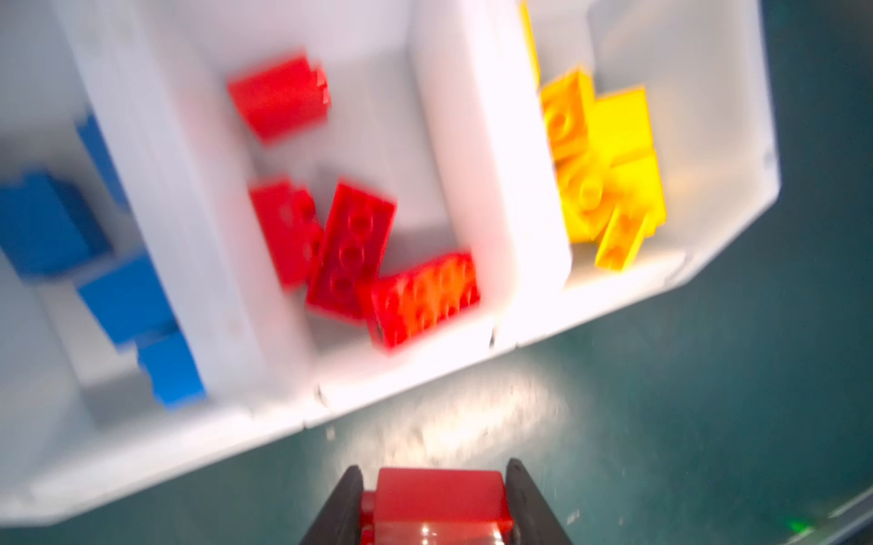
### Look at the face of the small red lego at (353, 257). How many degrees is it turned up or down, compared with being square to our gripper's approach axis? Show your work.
Normal (right, down, forward): (0.17, 0.00, -0.99)
Fingers: (-0.02, -0.40, 0.92)
Result: Up by 24 deg

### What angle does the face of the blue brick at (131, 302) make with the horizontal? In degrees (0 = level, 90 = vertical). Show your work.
Normal (right, down, forward): (0.25, 0.04, -0.97)
Up: (0.19, 0.06, -0.98)
Result: 4 deg

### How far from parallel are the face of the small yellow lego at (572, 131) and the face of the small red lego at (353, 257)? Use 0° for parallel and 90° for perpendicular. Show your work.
Normal (right, down, forward): (-0.18, 0.02, -0.98)
Other normal: (0.17, 0.00, -0.99)
Result: 20 deg

